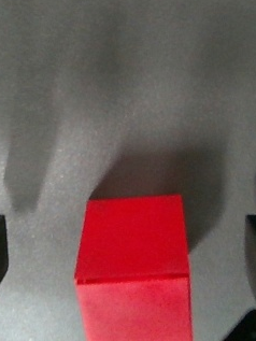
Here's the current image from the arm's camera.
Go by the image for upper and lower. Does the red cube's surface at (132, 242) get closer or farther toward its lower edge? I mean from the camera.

Closer

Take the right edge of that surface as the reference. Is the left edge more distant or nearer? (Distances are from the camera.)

More distant

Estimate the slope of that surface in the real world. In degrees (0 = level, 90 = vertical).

88 degrees

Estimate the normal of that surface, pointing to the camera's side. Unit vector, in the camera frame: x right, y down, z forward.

[-0.12, -0.82, -0.55]

